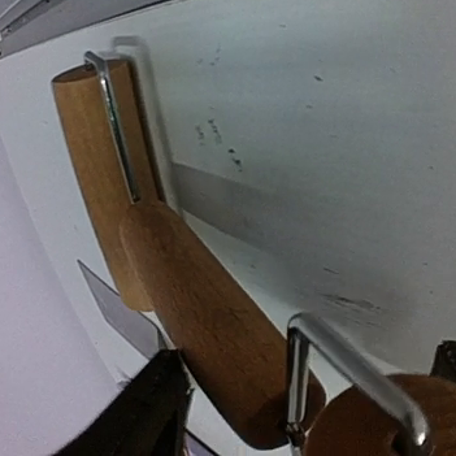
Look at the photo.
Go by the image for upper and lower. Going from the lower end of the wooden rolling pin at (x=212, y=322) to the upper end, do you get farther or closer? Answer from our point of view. Farther.
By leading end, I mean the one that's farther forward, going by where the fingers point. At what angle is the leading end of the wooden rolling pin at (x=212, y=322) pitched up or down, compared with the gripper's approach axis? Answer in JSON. {"direction": "down", "degrees": 1}
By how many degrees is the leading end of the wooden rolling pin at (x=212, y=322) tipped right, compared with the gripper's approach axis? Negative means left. -33
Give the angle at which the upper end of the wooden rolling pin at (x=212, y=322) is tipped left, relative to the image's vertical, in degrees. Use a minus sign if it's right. 32
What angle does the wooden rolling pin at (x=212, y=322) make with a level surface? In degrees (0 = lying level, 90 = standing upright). 18 degrees.
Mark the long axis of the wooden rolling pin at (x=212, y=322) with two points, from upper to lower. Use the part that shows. (x=141, y=200) and (x=293, y=438)
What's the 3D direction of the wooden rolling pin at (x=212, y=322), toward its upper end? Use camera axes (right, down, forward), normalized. [-0.41, -0.50, 0.76]
